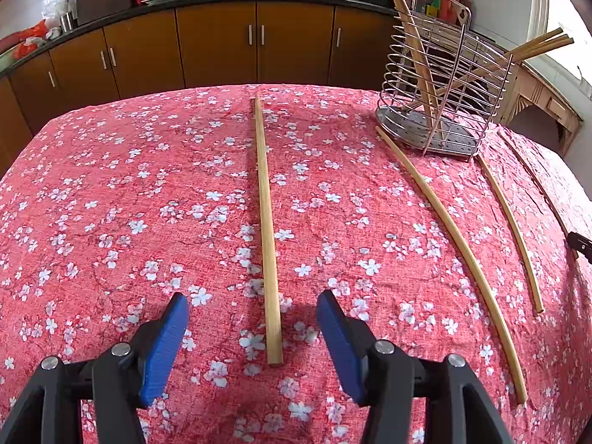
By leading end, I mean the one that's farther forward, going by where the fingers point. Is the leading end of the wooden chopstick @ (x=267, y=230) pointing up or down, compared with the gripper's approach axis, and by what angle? 37 degrees up
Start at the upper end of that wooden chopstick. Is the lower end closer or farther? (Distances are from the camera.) closer
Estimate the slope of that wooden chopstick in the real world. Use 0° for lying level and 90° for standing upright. 0 degrees
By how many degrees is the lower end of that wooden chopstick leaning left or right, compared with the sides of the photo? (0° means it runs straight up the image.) 4 degrees right
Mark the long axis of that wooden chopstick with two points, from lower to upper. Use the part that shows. (x=275, y=365) and (x=257, y=96)
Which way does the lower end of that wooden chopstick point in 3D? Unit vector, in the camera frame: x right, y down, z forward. (0.12, 0.77, -0.62)
